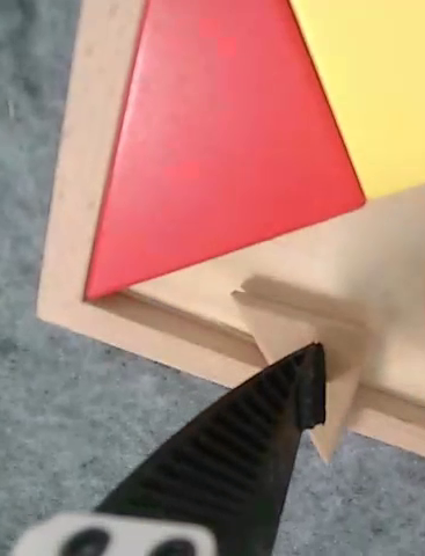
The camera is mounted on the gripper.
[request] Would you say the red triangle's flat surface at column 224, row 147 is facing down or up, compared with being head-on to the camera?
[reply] down
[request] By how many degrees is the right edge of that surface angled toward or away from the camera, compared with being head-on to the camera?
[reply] 15° toward
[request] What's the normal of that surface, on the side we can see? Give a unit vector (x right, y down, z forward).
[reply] [-0.27, 0.50, -0.82]
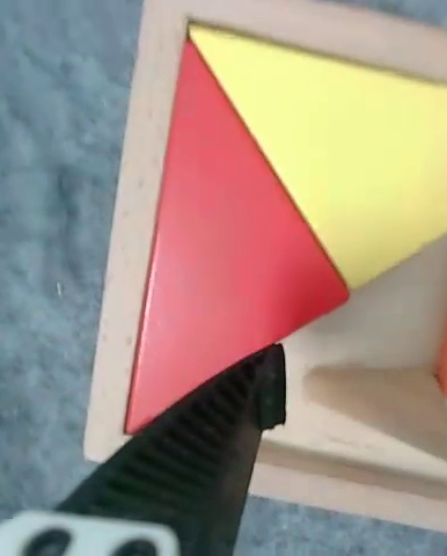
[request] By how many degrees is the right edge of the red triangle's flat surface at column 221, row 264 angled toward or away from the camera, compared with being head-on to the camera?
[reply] 11° toward
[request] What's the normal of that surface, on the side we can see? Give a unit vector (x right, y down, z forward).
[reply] [-0.18, 0.22, -0.96]
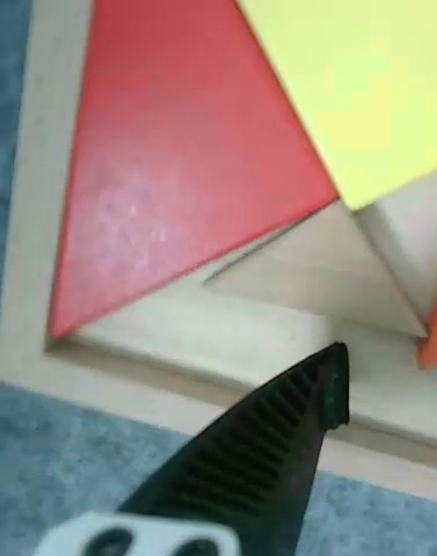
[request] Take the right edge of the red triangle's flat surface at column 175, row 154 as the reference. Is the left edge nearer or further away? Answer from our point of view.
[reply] further away
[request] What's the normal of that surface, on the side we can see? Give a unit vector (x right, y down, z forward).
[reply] [-0.32, 0.32, -0.89]
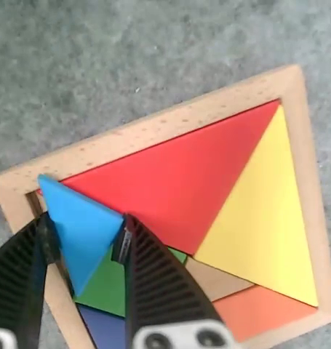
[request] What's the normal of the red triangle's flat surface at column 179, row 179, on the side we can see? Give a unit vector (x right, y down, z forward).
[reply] [0.32, 0.22, -0.92]
